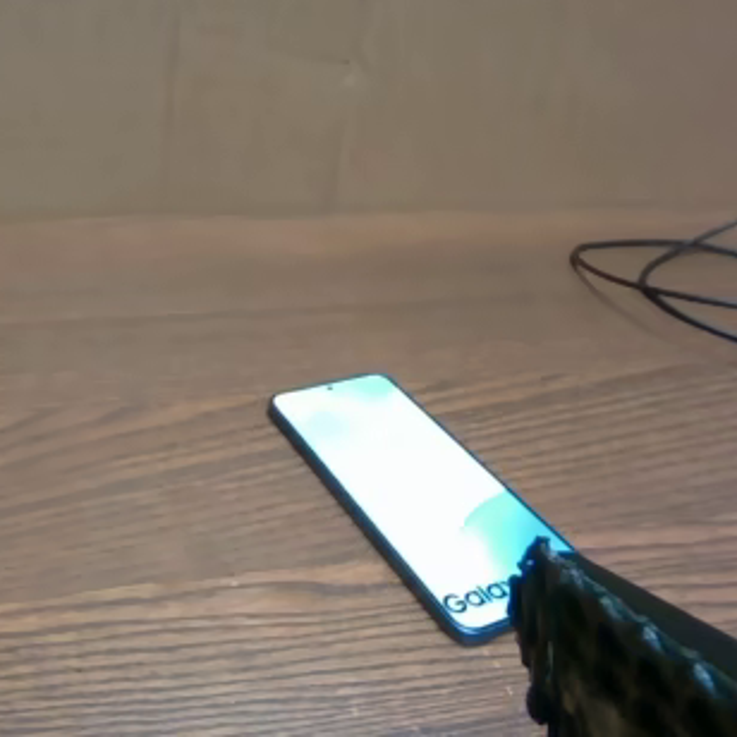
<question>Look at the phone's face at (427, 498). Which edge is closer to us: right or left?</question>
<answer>left</answer>
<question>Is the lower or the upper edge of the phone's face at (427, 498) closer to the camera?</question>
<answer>lower</answer>
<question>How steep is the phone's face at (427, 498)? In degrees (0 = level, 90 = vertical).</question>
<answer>2 degrees</answer>
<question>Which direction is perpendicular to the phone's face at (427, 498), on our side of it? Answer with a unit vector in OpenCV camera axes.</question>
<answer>x=0.17, y=-0.82, z=-0.55</answer>
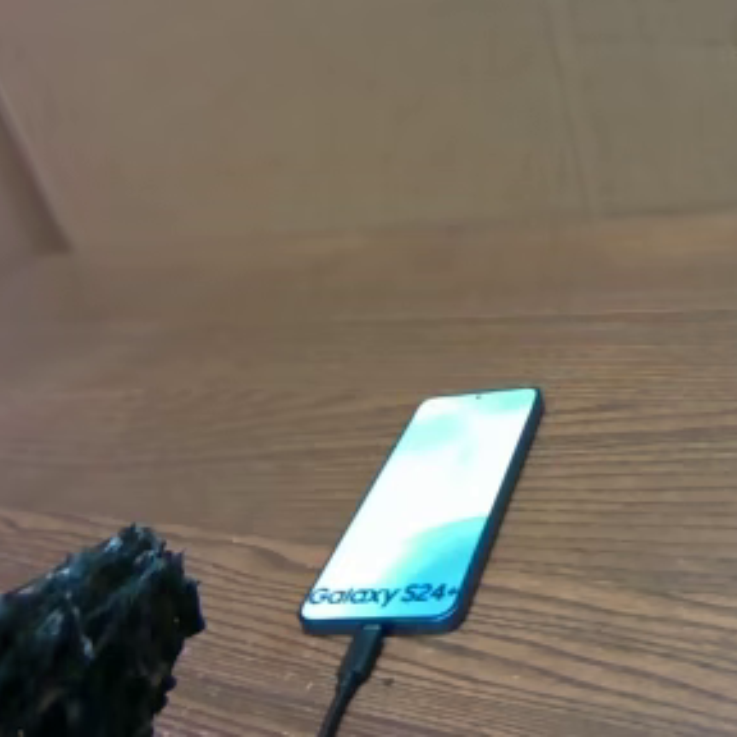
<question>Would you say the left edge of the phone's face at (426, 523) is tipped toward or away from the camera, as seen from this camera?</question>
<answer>away</answer>
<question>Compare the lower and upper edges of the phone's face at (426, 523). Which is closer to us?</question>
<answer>lower</answer>
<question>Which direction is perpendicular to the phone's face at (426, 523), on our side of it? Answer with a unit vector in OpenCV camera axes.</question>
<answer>x=-0.37, y=-0.82, z=-0.44</answer>
